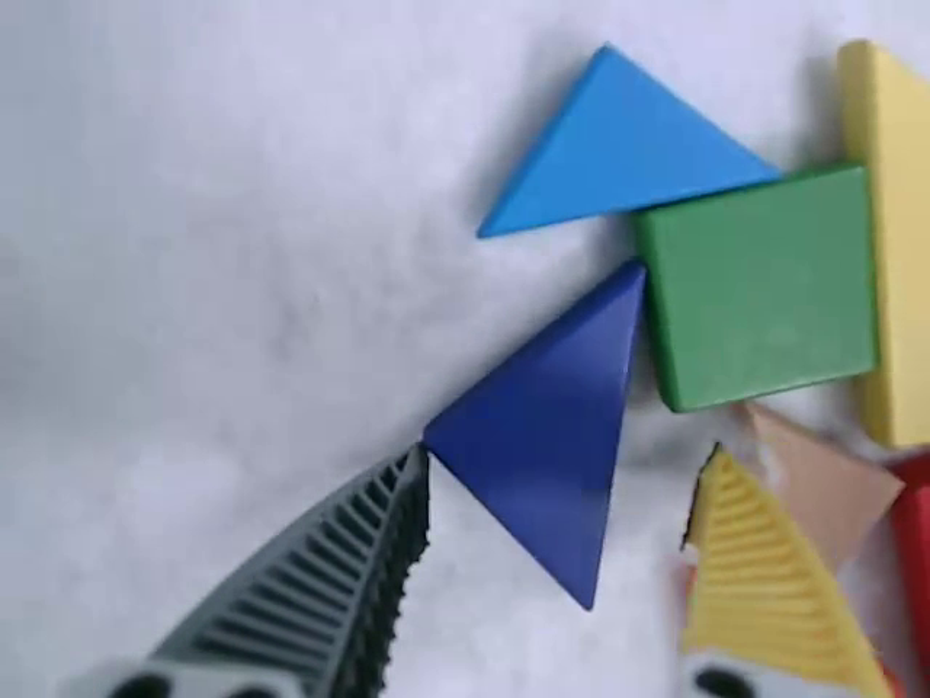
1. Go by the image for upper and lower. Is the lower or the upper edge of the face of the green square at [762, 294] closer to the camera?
upper
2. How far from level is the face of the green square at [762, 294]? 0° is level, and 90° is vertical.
1 deg
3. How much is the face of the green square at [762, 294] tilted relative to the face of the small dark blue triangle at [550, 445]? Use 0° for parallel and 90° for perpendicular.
4 deg
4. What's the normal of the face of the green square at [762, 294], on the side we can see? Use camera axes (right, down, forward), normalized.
(0.01, 0.25, -0.97)
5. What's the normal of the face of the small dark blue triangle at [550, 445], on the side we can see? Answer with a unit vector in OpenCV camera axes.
(-0.05, 0.26, -0.96)
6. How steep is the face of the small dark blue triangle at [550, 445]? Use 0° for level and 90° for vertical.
3 deg
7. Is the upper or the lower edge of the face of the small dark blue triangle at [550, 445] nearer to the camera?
upper
